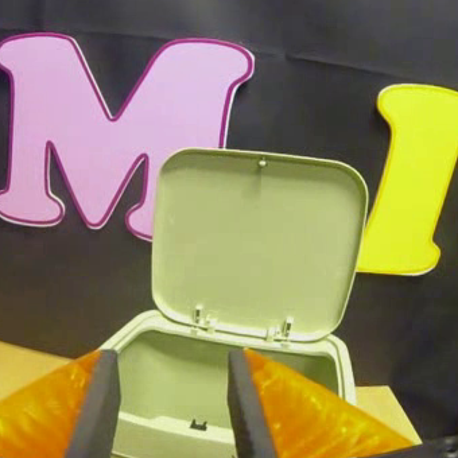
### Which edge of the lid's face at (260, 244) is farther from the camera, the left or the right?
left

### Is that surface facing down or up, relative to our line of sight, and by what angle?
down by 18°

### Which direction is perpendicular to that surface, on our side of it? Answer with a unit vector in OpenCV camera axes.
x=-0.23, y=0.26, z=-0.94

